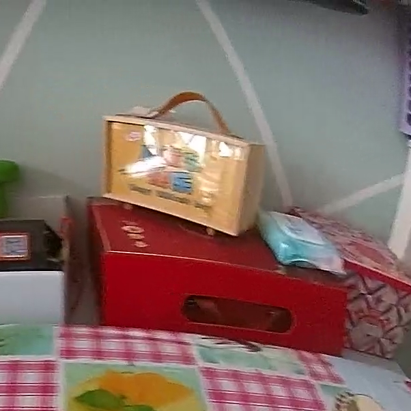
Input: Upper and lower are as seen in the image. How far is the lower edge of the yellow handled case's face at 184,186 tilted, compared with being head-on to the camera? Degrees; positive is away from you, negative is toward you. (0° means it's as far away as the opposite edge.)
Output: 8
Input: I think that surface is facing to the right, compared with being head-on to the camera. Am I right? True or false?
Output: False.
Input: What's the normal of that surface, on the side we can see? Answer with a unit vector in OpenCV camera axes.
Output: x=-0.36, y=0.15, z=-0.92
